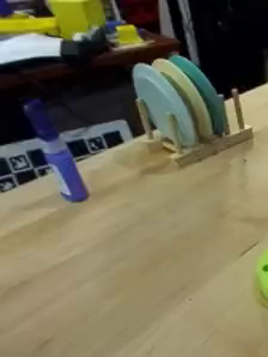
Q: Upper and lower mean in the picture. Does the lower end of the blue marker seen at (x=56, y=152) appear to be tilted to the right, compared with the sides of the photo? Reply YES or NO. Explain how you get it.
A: Ends: lower (x=80, y=201); upper (x=31, y=100)
Result: YES
